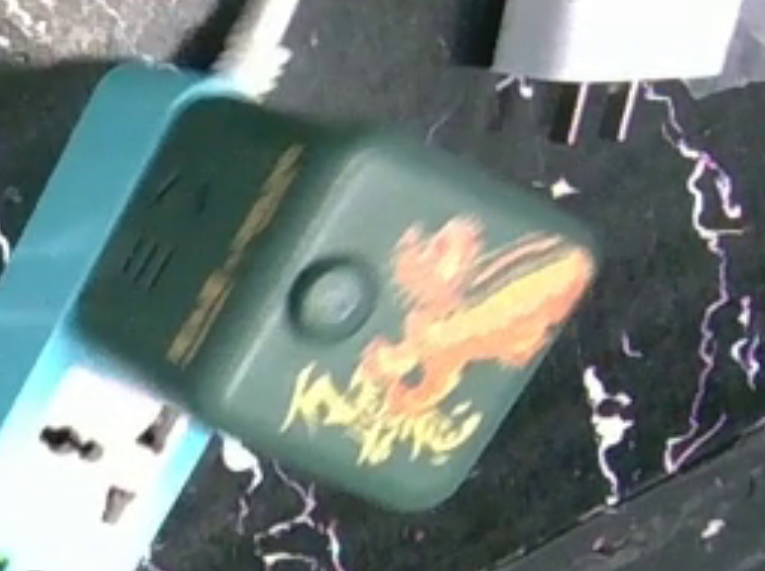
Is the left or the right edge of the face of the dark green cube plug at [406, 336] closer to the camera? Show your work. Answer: Normal (right, down, forward): x=0.53, y=0.24, z=-0.81
Result: The left edge
